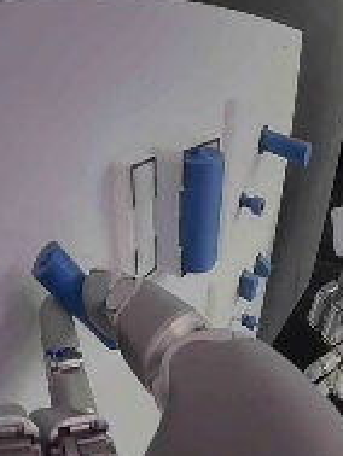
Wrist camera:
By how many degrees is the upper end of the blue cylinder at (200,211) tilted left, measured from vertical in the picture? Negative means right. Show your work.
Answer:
Ends: upper (205,147); lower (195,275)
Result: -4
